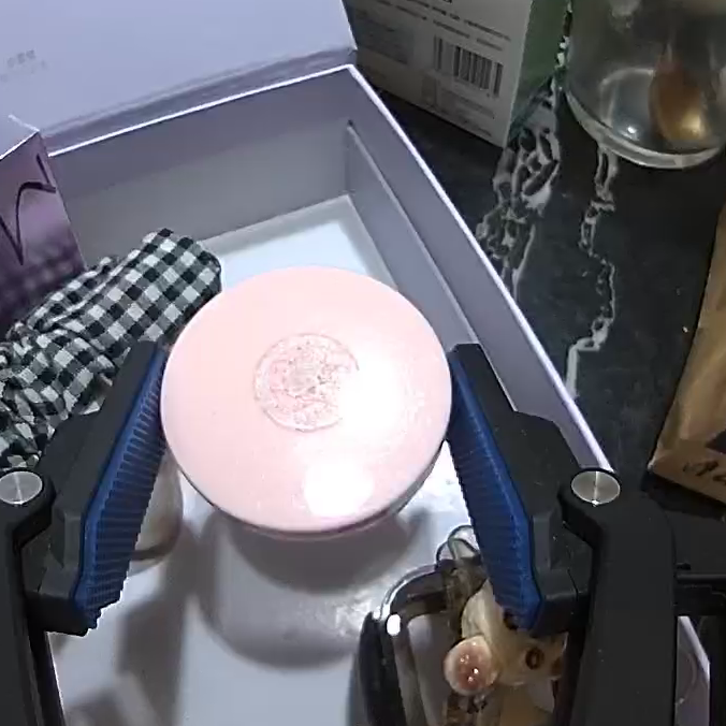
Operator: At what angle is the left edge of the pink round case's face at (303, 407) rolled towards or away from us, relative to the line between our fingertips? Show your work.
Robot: Normal (right, down, forward): (-0.02, -0.38, -0.92)
Line between the fingertips: (1.00, -0.01, 0.08)
Result: Away from us by 5 degrees
